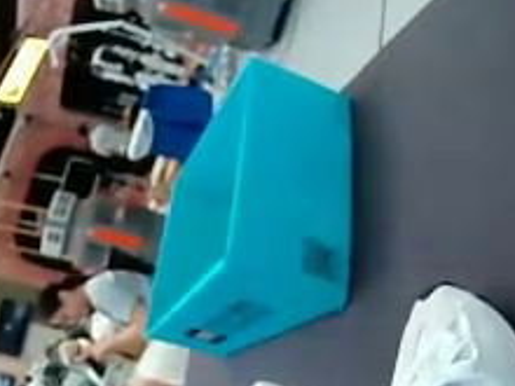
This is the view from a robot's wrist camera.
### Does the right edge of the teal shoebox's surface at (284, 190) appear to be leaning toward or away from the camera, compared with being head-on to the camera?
away

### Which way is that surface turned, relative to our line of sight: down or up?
up

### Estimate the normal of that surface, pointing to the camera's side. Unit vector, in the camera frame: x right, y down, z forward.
x=0.43, y=-0.45, z=-0.78

